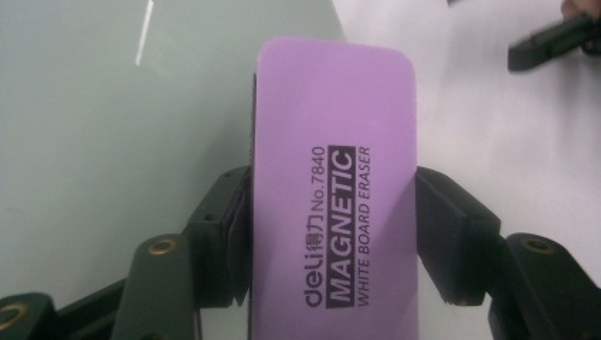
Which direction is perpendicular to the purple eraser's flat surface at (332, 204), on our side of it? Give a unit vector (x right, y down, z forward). x=0.20, y=-0.10, z=-0.97
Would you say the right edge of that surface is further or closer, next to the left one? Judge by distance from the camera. further
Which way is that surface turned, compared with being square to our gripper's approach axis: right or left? right
